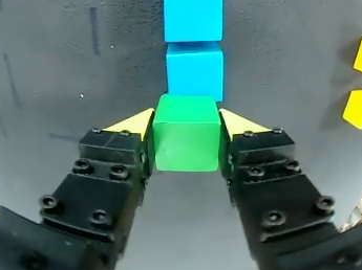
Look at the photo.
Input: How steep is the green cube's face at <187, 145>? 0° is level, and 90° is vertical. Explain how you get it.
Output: Normal (right, down, forward): [-0.05, 0.50, -0.86]
Up: [0.07, 0.57, -0.82]
Result: 8 deg.
